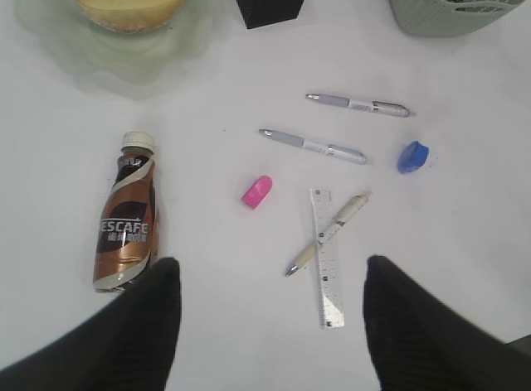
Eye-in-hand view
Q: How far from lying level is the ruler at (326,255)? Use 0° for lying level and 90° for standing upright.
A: 3°
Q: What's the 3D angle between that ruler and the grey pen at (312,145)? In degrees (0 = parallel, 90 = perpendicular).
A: 73°
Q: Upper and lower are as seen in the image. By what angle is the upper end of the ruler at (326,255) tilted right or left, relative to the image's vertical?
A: 6° left
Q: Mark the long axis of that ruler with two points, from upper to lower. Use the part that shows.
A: (320,188) and (334,328)
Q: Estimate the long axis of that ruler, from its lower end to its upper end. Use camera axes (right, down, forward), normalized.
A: x=-0.08, y=-0.99, z=0.11
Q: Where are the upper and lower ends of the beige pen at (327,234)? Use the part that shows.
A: (368,192) and (286,275)
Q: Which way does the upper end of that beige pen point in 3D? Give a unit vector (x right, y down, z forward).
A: x=0.71, y=-0.66, z=0.24
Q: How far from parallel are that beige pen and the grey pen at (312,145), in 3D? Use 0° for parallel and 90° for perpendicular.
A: 55°
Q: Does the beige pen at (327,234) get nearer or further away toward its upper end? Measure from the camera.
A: Further away
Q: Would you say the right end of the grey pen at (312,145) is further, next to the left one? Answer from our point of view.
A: Yes
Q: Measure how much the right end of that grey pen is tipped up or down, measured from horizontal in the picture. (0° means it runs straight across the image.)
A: 15° down
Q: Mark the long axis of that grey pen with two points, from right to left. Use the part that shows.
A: (367,159) and (259,131)
